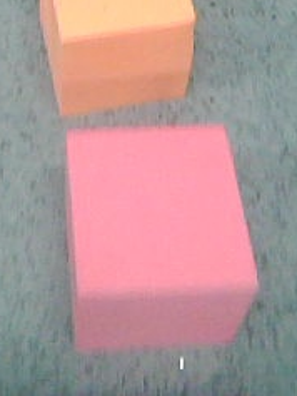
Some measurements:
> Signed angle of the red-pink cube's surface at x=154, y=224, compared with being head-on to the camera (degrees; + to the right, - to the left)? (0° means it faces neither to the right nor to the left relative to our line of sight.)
6
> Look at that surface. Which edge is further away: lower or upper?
upper
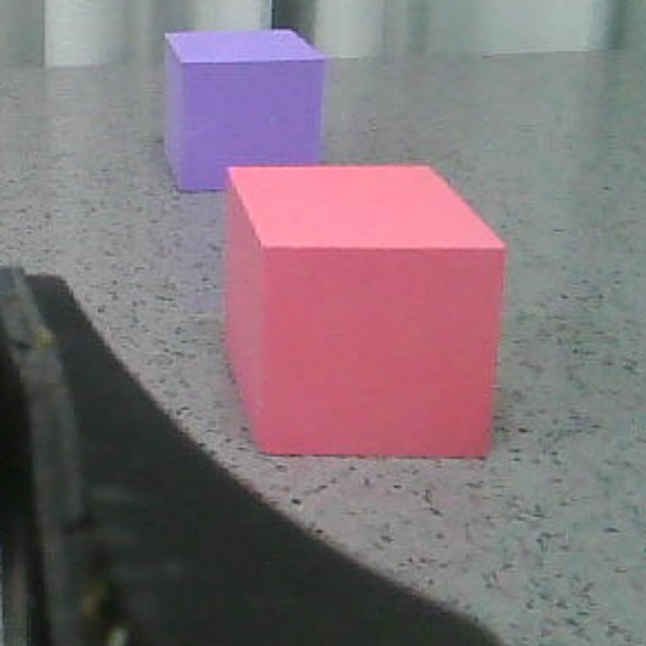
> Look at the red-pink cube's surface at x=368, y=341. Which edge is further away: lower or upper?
lower
